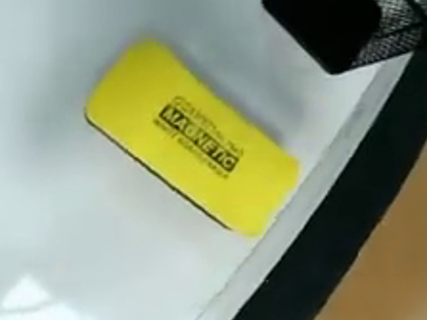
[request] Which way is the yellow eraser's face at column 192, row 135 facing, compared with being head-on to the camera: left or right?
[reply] right
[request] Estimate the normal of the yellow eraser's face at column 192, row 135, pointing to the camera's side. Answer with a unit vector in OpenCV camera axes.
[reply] [0.29, 0.00, -0.96]
